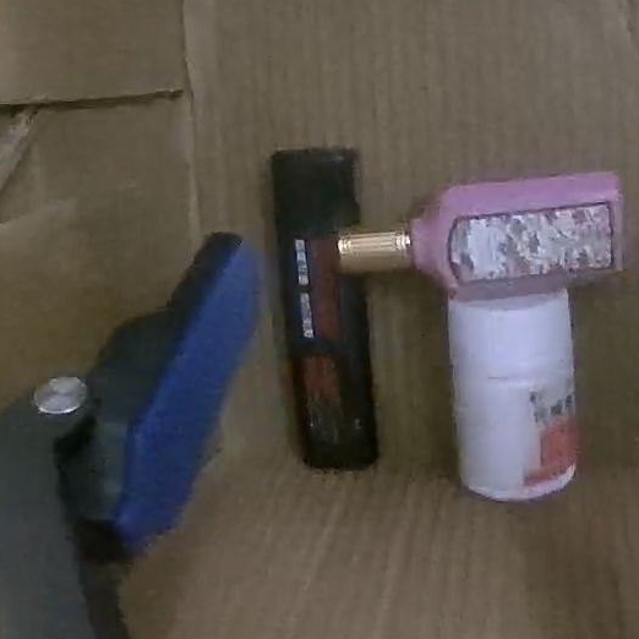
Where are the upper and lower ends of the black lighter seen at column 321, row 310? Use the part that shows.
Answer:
column 303, row 147 and column 345, row 471
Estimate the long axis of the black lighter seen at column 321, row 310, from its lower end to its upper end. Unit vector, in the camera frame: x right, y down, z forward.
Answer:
(-0.11, -0.95, -0.31)
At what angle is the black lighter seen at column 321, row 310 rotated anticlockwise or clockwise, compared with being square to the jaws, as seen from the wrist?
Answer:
Anticlockwise by 5 degrees.
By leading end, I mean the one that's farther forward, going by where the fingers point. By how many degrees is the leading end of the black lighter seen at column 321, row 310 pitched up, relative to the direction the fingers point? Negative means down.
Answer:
73
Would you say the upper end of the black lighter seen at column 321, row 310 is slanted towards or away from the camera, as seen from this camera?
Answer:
Towards.
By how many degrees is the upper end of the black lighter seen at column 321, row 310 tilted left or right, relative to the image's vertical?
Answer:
Left by 7 degrees.
